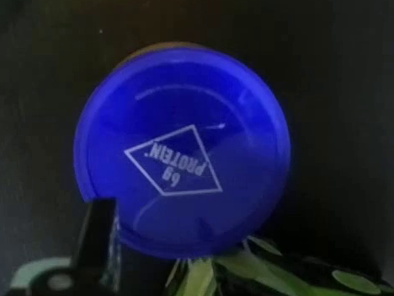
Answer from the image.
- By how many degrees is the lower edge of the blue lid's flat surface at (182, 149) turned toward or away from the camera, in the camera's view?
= Away from the camera by 12°.
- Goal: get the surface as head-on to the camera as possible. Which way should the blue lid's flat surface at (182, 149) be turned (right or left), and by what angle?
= Turn it left by 2°.
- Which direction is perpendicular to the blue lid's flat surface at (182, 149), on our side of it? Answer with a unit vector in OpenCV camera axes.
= (0.06, 0.21, -0.98)
